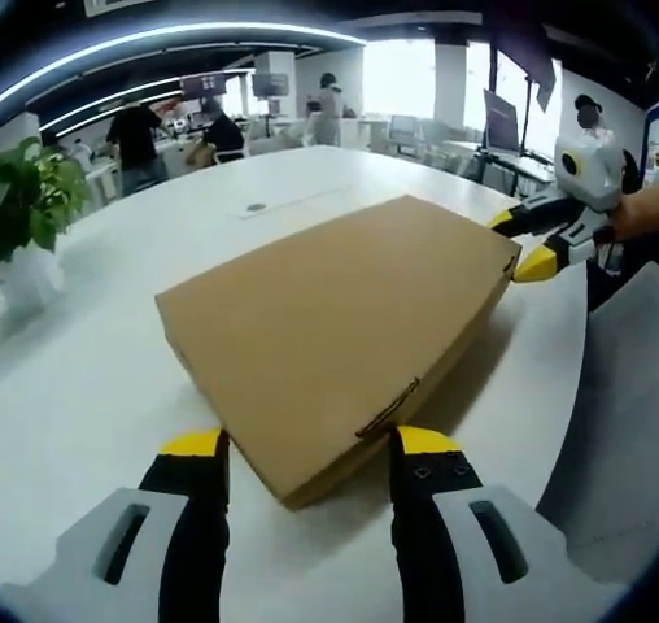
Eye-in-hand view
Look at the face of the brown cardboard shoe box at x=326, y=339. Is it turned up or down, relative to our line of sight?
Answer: Up
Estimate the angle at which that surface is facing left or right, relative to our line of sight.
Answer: 1 degree right
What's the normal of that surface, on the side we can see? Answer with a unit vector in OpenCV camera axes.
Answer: x=0.02, y=-0.73, z=-0.68
